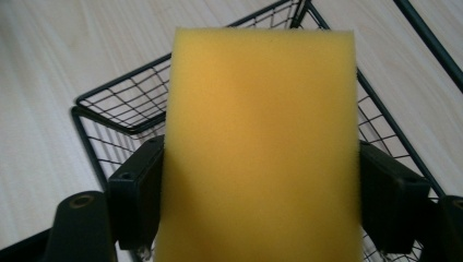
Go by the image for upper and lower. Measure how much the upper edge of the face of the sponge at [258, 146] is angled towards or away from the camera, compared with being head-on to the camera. Away from the camera by 2 degrees.
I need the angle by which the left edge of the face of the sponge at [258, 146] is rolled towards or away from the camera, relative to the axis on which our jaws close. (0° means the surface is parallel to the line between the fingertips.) Away from the camera by 1 degree.
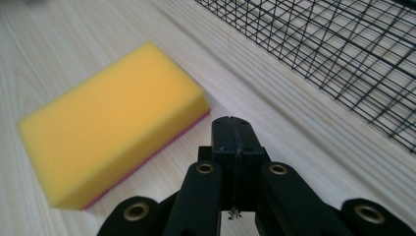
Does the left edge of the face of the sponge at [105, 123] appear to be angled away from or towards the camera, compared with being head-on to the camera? Away from the camera.
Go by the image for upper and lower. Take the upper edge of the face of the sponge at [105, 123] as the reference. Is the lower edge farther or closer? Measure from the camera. Closer.
